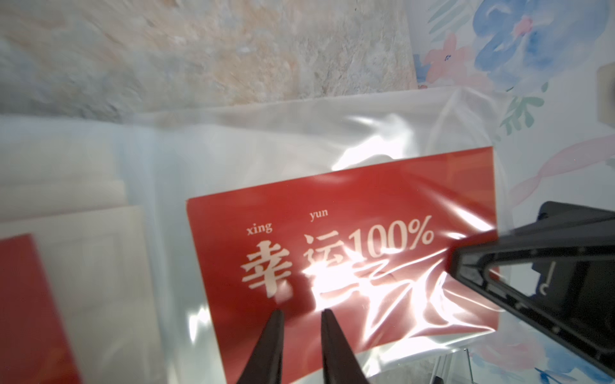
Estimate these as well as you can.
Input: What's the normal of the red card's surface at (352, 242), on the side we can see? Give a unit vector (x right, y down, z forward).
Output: (0.22, 0.08, -0.97)
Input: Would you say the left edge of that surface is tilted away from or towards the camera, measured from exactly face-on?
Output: Towards
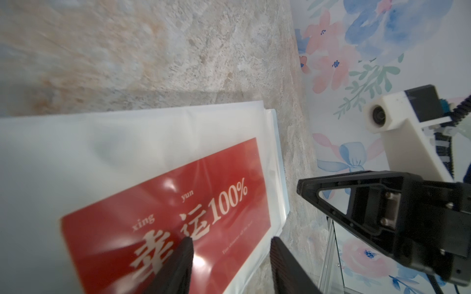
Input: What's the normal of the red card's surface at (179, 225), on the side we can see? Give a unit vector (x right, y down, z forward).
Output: (0.81, -0.07, -0.58)
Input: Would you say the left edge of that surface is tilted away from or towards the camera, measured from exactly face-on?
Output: Towards
